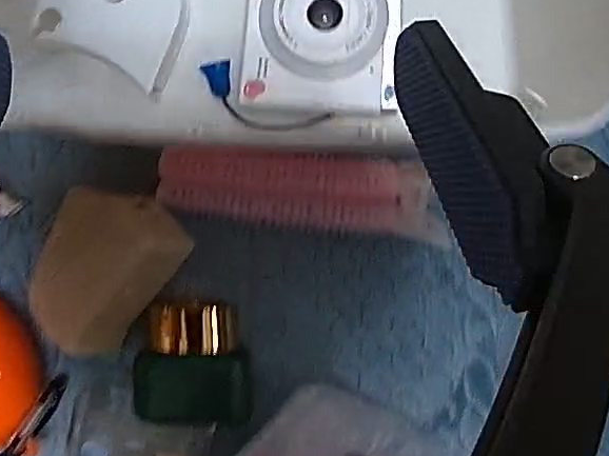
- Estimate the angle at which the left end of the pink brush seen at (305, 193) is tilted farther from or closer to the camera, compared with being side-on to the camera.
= Closer by 3 degrees
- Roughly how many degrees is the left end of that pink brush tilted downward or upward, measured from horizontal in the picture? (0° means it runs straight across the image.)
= Up by 6 degrees
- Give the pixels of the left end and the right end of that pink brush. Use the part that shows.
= (157, 171) and (454, 203)
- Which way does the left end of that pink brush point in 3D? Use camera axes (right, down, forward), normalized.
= [-0.99, -0.13, -0.05]
